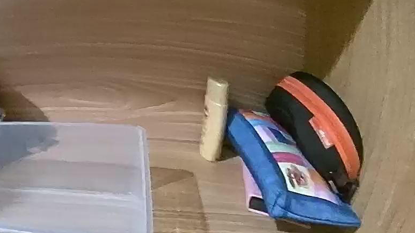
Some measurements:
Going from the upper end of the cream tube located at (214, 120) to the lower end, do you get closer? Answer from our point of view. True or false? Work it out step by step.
Ends: lower (208, 161); upper (217, 78)
Axis, upper to lower (right, down, forward): [-0.14, 0.93, 0.33]
Result: False.
